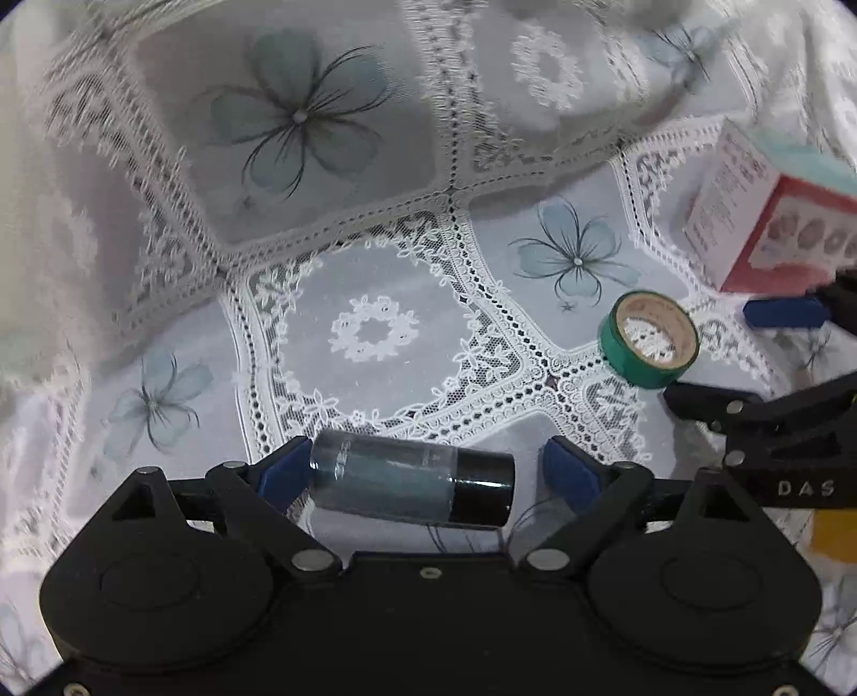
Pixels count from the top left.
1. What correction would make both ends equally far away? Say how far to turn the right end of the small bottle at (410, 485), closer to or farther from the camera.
turn it 1 degree farther from the camera
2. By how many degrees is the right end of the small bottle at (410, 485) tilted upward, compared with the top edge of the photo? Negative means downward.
-11
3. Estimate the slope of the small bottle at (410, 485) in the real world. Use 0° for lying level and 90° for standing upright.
6 degrees
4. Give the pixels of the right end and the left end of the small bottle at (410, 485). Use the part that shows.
(513, 501) and (308, 462)
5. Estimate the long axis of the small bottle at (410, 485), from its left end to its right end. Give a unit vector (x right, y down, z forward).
[0.98, 0.18, -0.03]
